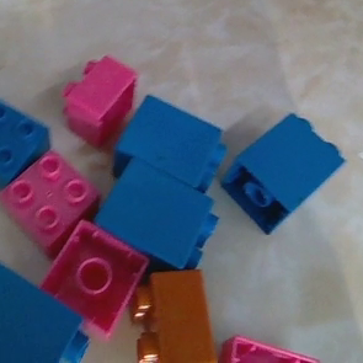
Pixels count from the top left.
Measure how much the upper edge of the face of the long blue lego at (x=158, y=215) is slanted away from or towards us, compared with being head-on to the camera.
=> Away from us by 19°.
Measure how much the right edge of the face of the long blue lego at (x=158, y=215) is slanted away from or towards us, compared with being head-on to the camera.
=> Away from us by 7°.
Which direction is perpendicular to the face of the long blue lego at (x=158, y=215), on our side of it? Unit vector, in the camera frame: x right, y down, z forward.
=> x=0.16, y=-0.39, z=-0.91
